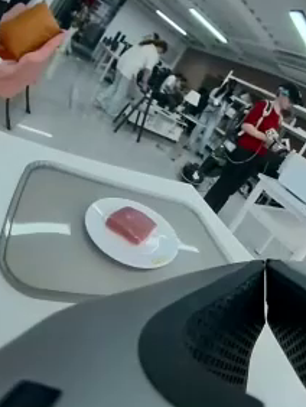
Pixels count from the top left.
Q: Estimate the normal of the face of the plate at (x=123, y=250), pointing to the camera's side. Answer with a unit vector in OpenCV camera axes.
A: [0.44, -0.74, -0.51]
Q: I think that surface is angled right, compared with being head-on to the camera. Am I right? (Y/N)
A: Y
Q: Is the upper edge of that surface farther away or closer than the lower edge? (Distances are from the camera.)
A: Farther away
